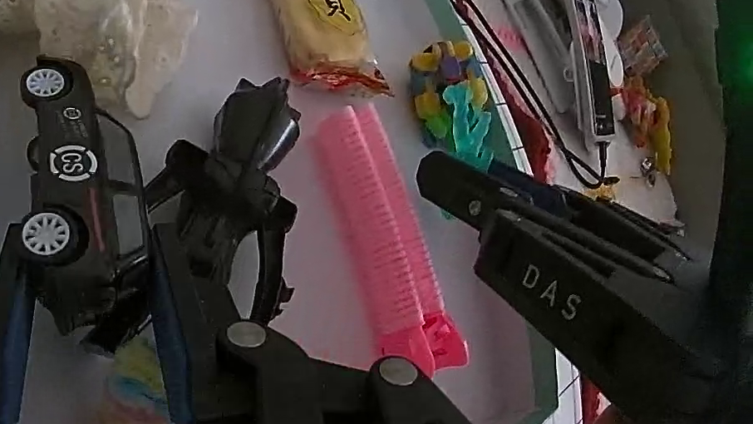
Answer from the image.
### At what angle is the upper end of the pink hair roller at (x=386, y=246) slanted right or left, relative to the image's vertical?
18 degrees left.

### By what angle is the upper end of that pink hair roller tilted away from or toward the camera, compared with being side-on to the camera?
2 degrees away.

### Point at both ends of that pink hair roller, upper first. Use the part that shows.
(x=335, y=112) and (x=425, y=382)

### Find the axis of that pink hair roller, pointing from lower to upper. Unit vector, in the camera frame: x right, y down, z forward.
[-0.37, -0.92, 0.10]

